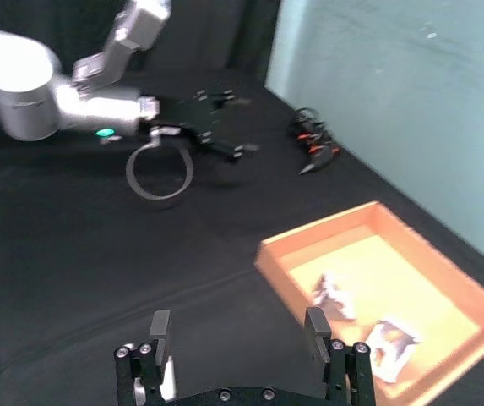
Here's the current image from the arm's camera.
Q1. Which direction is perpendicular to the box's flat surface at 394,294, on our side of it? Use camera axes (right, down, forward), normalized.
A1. (0.21, -0.74, -0.65)

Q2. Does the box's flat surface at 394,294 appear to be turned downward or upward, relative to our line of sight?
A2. Upward.

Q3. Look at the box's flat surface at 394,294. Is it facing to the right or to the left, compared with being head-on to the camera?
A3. To the right.

